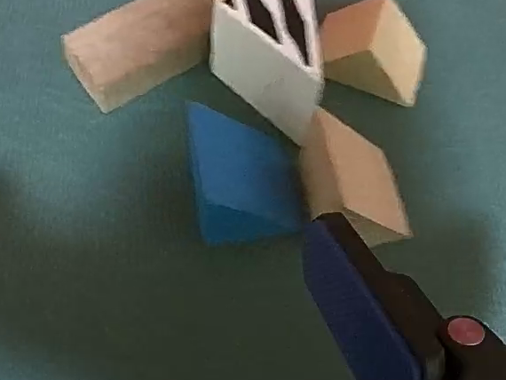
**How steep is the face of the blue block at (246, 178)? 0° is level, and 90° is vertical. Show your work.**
Normal (right, down, forward): x=0.60, y=-0.43, z=-0.67
Up: x=0.10, y=-0.49, z=-0.87
Result: 31 degrees

